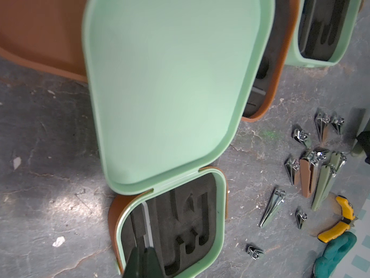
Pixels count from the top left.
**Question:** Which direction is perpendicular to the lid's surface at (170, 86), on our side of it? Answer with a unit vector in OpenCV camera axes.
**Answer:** [0.60, 0.49, -0.63]

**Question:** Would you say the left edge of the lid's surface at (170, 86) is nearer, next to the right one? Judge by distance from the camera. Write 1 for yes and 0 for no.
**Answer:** 1

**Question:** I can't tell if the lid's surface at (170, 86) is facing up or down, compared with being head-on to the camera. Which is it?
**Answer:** Down.

